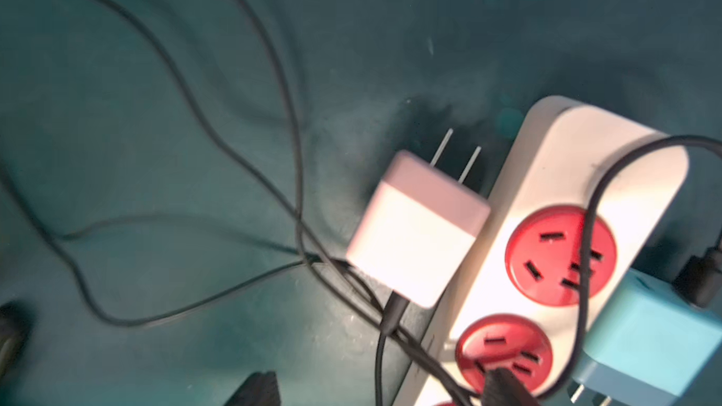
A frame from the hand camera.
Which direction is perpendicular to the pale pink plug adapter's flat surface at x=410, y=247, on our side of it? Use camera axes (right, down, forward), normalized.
(-0.15, 0.26, -0.95)

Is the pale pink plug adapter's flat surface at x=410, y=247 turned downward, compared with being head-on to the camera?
yes

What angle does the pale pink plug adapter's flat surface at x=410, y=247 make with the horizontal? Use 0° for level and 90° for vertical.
4°

